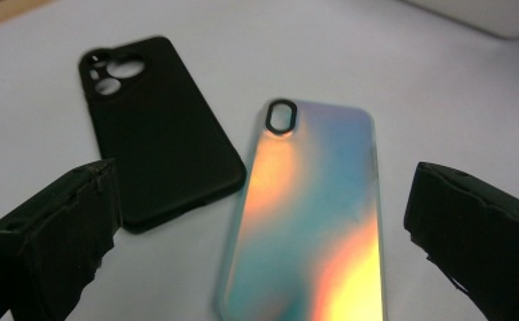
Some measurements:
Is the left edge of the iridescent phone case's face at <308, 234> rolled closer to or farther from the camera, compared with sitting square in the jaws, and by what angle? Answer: 2 degrees farther from the camera
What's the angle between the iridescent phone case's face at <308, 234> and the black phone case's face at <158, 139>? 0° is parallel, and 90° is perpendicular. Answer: 2 degrees
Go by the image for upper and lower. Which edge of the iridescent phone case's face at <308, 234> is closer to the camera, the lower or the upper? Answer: The lower edge
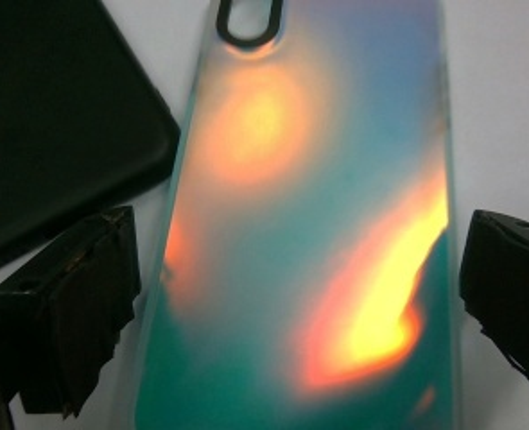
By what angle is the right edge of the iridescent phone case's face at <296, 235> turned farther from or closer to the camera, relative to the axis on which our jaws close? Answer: 2 degrees closer to the camera
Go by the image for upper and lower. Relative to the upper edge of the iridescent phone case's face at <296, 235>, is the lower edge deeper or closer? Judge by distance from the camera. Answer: Closer
